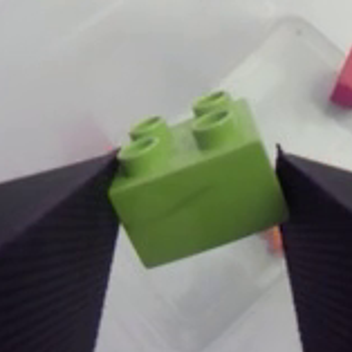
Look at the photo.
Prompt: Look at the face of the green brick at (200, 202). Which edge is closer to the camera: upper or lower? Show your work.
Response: Normal (right, down, forward): (0.01, 0.37, -0.93)
Result: Upper

